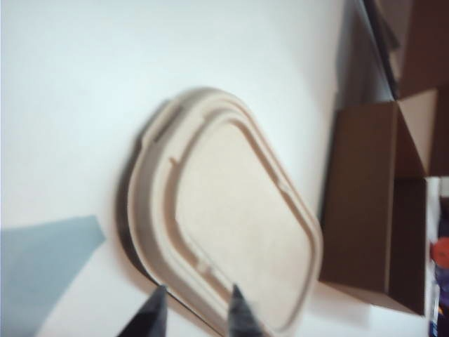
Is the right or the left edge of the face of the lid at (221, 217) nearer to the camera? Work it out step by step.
Normal (right, down, forward): [0.77, -0.06, -0.63]
Result: the left edge

